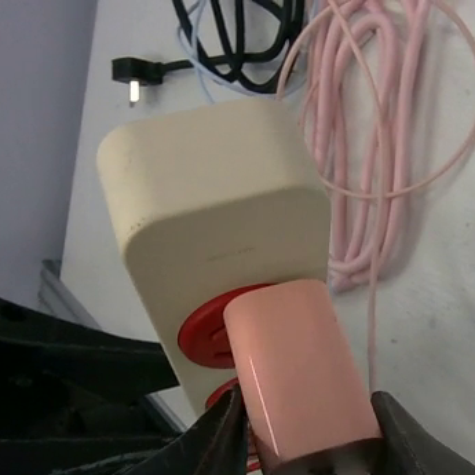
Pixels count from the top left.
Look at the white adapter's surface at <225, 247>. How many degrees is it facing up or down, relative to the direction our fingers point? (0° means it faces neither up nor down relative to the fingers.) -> down by 12 deg
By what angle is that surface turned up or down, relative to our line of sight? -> down by 51 deg
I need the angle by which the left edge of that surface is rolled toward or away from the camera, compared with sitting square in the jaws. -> toward by 13 deg
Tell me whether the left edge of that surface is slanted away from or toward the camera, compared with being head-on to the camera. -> toward
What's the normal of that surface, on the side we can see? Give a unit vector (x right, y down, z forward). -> x=0.14, y=0.76, z=-0.63
